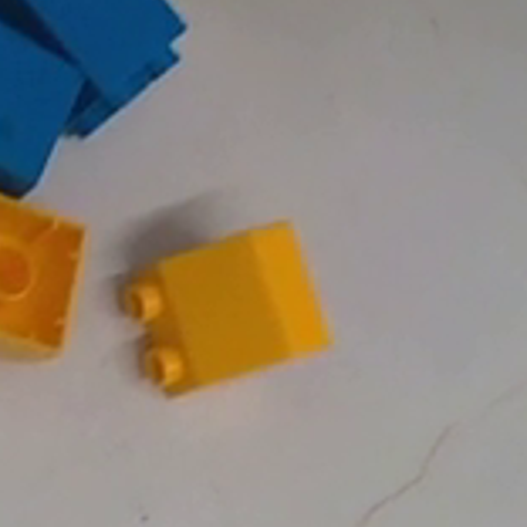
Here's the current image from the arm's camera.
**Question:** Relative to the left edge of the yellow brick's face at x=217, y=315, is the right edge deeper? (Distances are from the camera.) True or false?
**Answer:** false

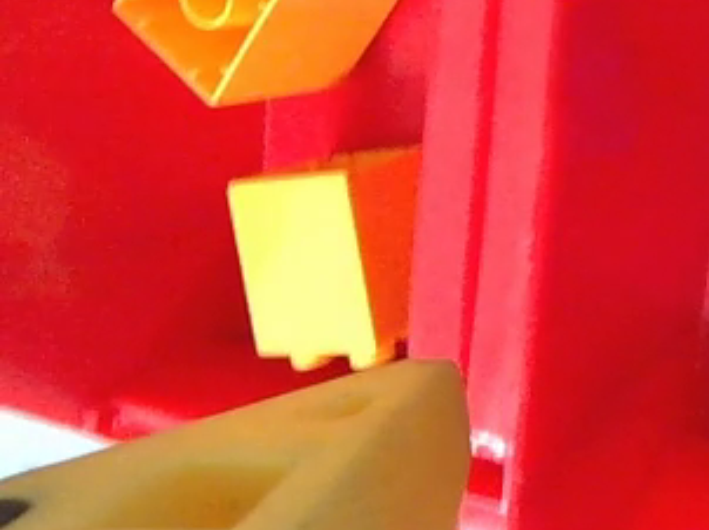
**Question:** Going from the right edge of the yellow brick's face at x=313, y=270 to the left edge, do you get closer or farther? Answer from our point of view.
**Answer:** farther

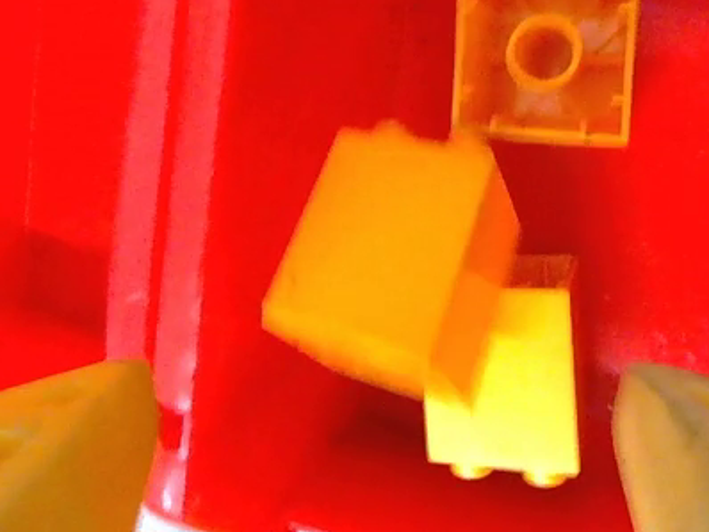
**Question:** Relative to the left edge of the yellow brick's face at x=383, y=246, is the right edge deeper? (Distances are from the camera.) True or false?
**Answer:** false

